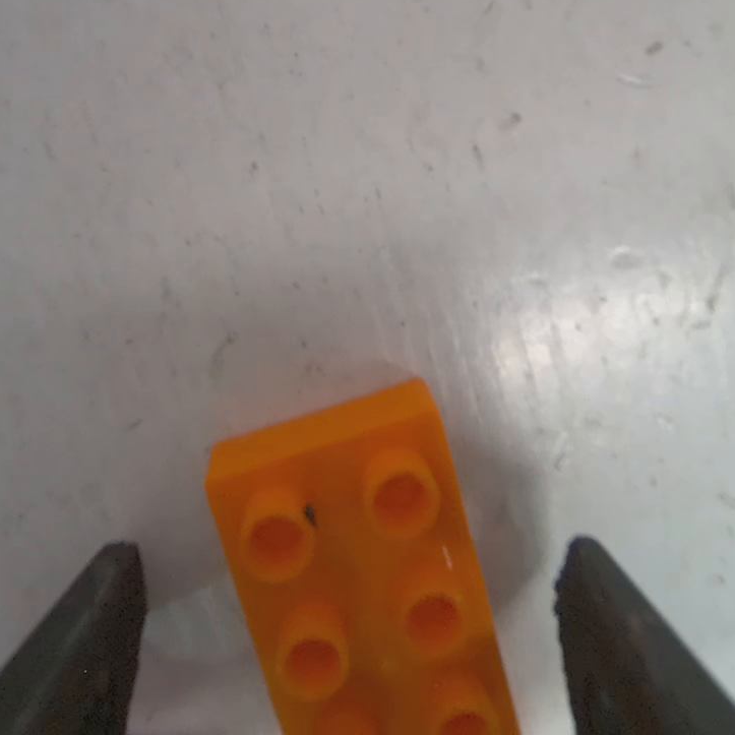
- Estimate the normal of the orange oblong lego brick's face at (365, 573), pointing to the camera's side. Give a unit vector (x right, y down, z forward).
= x=0.16, y=0.34, z=-0.93
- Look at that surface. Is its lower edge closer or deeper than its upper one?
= deeper
